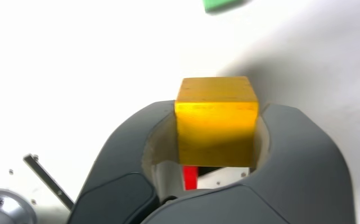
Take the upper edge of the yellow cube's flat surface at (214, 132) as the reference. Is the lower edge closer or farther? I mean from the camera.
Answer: farther
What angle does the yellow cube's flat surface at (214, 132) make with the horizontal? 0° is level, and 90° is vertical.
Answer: 3°
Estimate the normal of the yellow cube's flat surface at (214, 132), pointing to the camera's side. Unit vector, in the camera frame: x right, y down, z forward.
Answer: x=-0.15, y=0.40, z=-0.90
